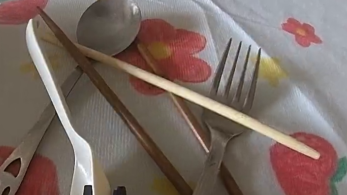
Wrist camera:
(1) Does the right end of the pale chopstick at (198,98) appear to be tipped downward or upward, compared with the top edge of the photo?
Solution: Downward
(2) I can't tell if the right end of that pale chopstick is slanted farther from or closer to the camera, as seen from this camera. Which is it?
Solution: Closer to the camera
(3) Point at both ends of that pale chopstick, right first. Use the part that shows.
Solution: (319,158) and (71,46)
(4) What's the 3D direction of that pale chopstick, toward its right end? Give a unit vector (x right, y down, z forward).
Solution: (0.89, 0.39, -0.23)
